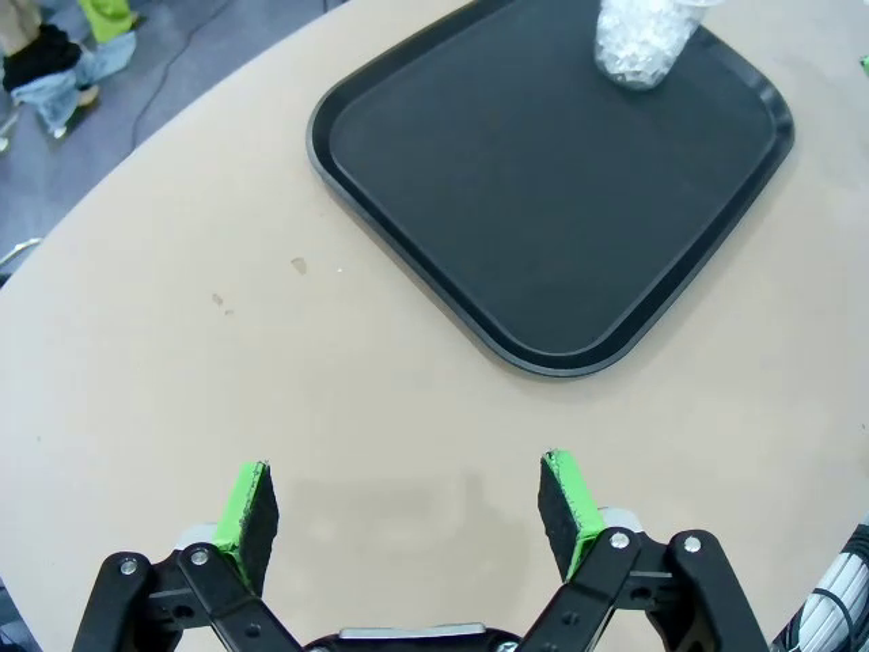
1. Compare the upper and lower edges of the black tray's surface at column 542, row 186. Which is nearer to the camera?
The lower edge
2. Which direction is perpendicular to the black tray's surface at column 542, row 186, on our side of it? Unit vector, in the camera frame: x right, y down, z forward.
(-0.03, -0.25, -0.97)
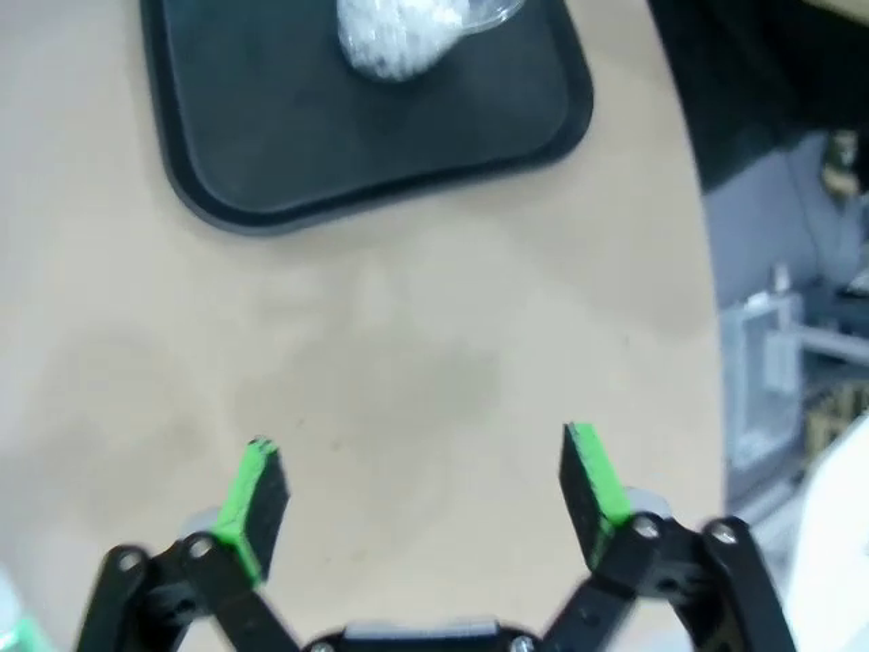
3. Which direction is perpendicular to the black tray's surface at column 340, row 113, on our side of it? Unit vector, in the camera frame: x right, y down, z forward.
(0.25, 0.12, -0.96)
